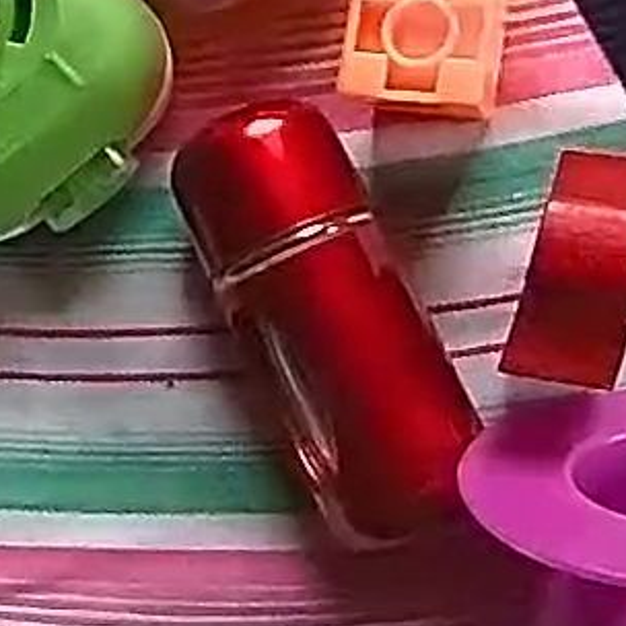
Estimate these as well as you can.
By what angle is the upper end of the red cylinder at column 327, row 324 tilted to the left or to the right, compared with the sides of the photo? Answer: 23 degrees to the left
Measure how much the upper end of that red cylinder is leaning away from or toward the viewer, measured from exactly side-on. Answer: 3 degrees away from the viewer
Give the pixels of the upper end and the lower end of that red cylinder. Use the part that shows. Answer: column 237, row 108 and column 417, row 535
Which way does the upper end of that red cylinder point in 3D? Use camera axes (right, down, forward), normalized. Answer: [-0.38, -0.92, 0.06]
